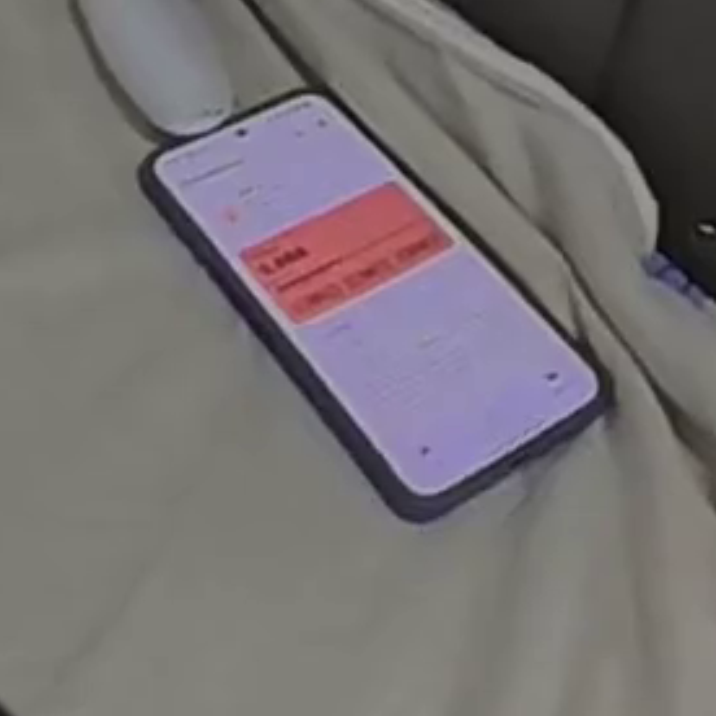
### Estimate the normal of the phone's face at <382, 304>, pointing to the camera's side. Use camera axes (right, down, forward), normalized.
(0.16, -0.63, -0.76)

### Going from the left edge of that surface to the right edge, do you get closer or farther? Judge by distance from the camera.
farther

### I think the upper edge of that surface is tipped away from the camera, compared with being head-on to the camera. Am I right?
yes

